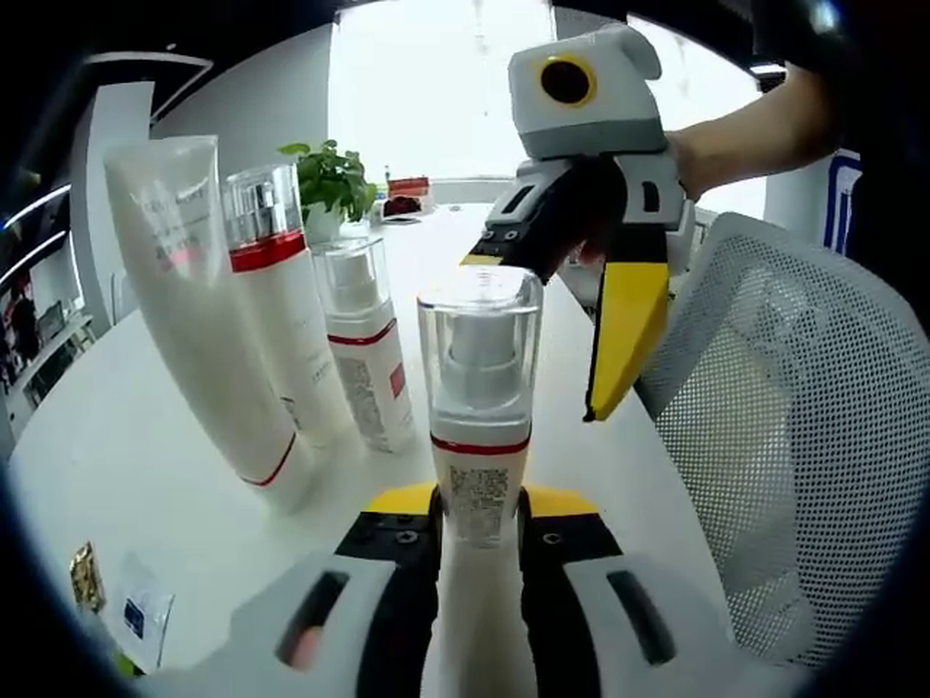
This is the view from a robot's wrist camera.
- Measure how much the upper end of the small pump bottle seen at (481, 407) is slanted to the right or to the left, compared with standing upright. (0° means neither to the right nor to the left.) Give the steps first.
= Ends: upper (480, 266); lower (481, 546)
Axis, lower to upper (right, down, forward): x=-0.03, y=-0.89, z=-0.45
Up: x=-0.03, y=-0.85, z=-0.53
Result: 0 deg
